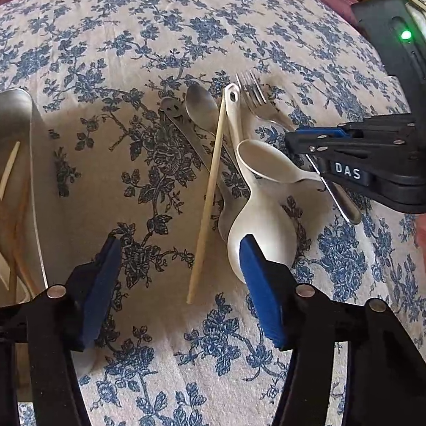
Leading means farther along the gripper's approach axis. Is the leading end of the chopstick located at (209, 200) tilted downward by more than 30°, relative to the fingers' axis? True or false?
False.

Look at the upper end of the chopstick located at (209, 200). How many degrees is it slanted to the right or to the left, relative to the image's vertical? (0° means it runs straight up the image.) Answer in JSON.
{"direction": "right", "degrees": 10}

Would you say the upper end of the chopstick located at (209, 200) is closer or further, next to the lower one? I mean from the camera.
Further.

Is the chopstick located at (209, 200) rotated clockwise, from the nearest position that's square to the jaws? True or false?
True.

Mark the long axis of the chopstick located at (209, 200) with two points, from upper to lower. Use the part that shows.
(224, 95) and (190, 304)

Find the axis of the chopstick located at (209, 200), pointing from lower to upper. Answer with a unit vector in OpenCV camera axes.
(0.15, -0.94, 0.29)

